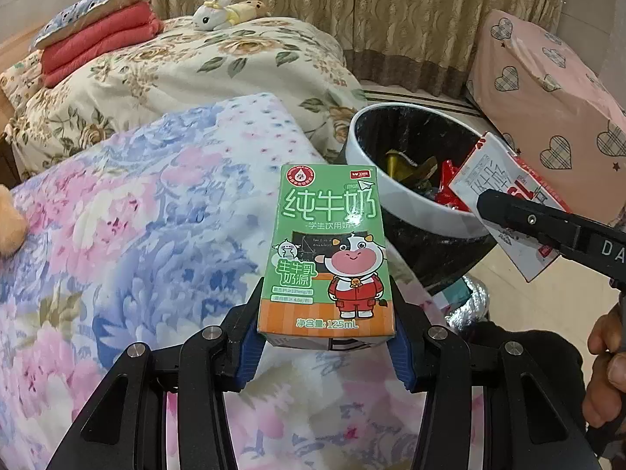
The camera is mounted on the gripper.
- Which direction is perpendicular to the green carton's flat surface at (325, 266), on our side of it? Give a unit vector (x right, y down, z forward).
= [-0.03, -0.56, -0.83]
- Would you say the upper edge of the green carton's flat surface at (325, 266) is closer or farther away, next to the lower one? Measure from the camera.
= Farther away.
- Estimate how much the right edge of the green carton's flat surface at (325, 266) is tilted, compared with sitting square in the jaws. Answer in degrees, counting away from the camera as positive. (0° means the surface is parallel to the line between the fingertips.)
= -1
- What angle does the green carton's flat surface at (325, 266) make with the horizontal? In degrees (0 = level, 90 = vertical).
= 4°.
